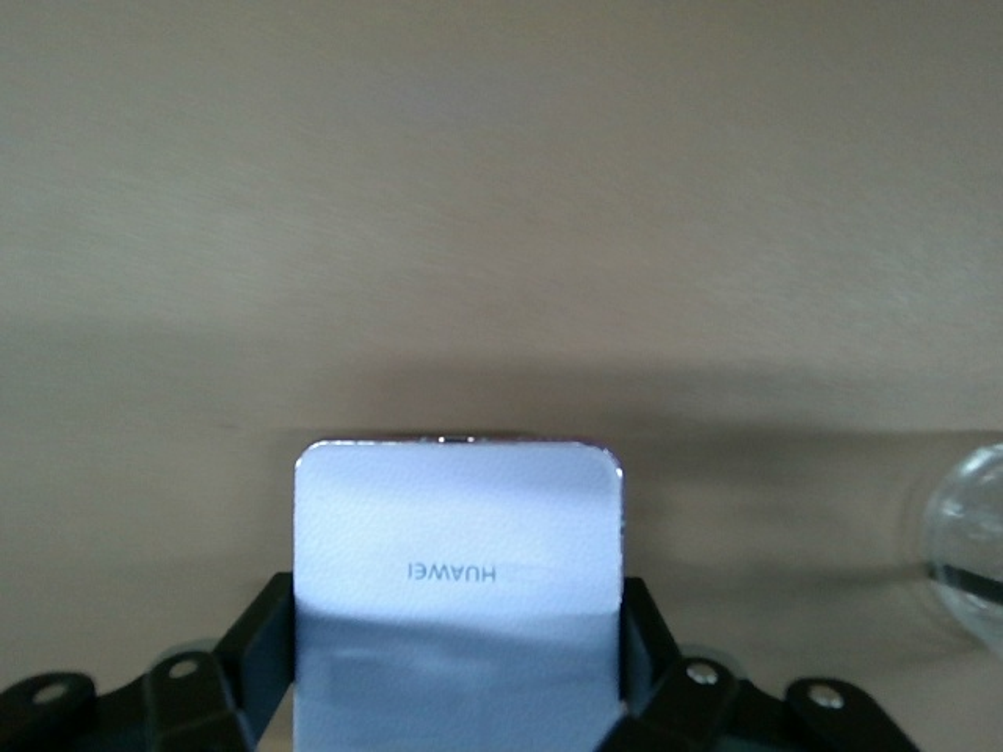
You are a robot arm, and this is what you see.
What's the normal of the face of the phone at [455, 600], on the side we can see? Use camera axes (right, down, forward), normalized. (-0.05, -0.04, -1.00)
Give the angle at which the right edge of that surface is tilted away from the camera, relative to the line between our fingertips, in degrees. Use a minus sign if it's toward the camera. -3
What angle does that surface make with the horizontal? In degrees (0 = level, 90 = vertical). 9 degrees
